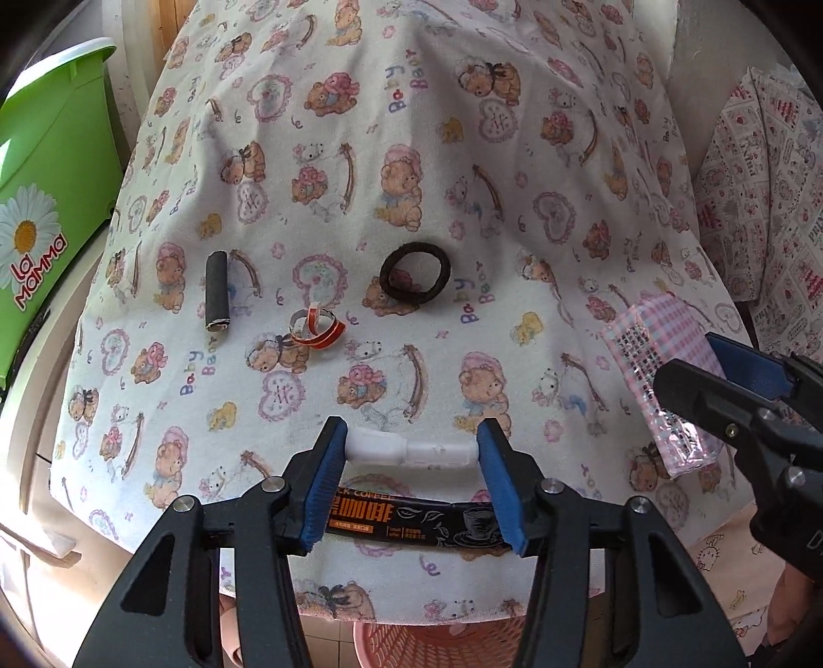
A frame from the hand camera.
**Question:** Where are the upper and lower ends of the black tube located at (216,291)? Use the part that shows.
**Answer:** (217,250) and (218,332)

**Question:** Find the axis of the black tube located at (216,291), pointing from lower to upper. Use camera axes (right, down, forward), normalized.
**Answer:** [-0.23, -0.95, 0.22]

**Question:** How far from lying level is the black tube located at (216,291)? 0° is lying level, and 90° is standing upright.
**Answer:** 24 deg.

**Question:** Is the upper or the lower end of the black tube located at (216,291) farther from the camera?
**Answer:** Upper.

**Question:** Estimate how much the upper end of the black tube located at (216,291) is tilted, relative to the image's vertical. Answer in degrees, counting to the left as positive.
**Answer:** 1

